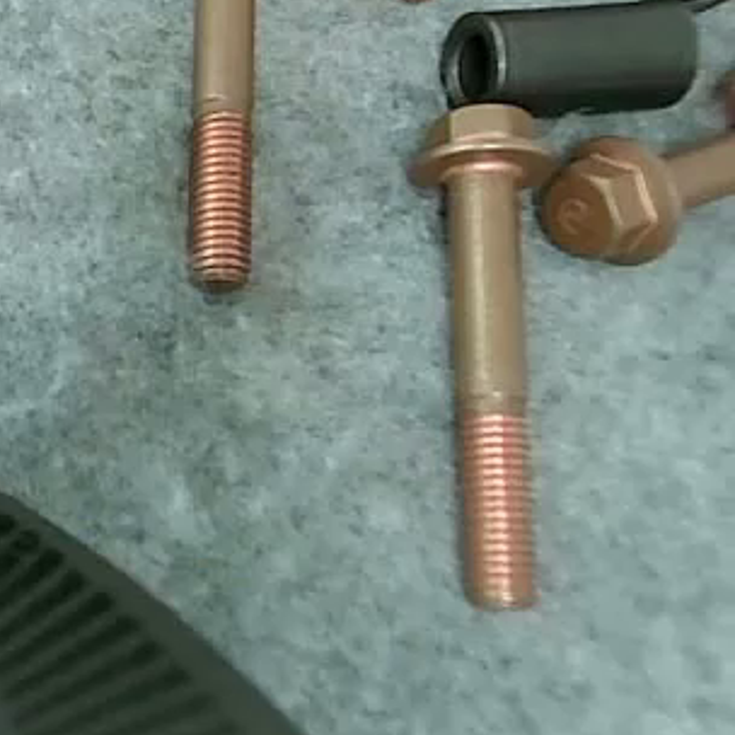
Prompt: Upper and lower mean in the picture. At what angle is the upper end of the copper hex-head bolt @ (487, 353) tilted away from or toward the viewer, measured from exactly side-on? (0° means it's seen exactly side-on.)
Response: Away from the viewer by 14°

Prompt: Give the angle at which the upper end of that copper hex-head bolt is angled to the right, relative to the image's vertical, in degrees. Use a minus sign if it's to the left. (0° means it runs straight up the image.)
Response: -3

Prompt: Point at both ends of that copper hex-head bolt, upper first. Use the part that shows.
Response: (476, 105) and (500, 609)

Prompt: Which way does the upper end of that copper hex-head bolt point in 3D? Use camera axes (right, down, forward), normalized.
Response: [0.00, -0.98, 0.22]

